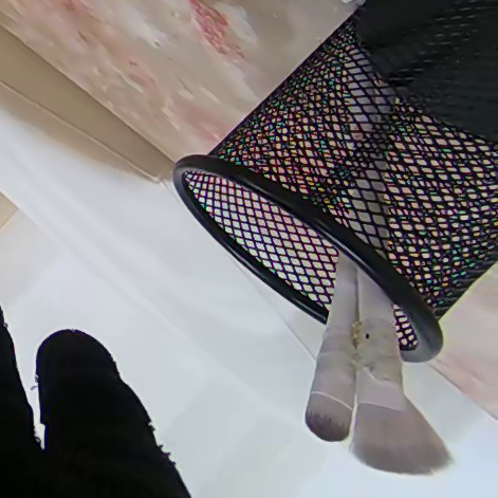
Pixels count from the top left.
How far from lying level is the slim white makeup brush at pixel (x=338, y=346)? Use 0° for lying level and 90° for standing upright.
56°
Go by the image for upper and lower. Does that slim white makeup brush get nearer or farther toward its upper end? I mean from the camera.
Farther
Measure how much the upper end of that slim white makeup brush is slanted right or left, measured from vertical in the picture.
8° right
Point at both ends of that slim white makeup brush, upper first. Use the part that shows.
(x=349, y=255) and (x=325, y=440)
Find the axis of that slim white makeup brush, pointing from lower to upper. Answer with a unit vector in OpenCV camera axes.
x=0.19, y=-0.75, z=0.64
